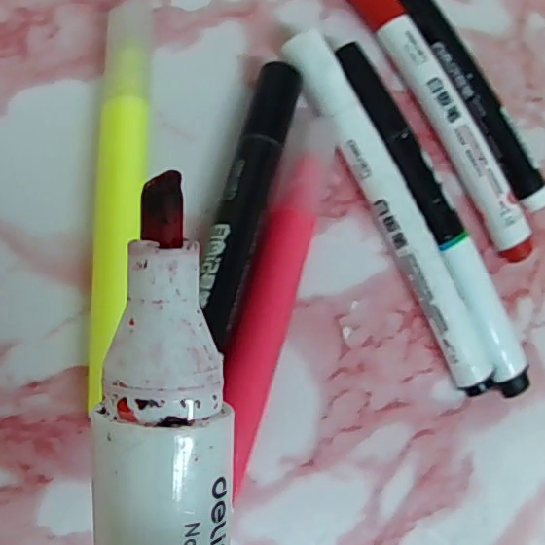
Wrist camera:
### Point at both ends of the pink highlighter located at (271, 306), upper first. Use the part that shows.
(313, 116) and (220, 493)

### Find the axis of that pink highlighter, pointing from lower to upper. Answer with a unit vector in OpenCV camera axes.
[0.23, -0.92, 0.31]

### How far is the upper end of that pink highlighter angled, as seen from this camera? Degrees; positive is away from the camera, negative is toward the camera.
17

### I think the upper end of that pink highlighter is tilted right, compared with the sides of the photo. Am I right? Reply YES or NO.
YES

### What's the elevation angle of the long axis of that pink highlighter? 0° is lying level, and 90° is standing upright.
1°

